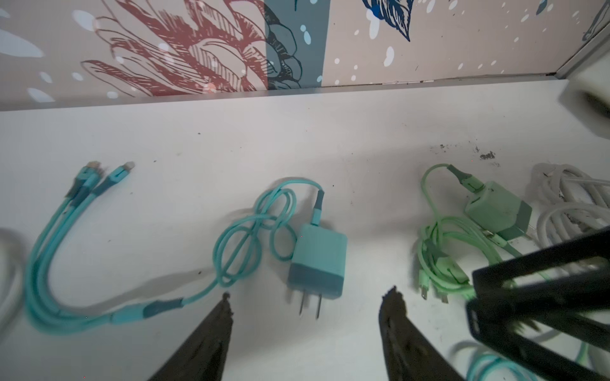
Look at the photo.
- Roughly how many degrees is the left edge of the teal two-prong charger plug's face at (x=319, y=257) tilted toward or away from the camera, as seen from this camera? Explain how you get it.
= Normal (right, down, forward): (0.13, -0.52, -0.85)
Result: Toward by 11 degrees.
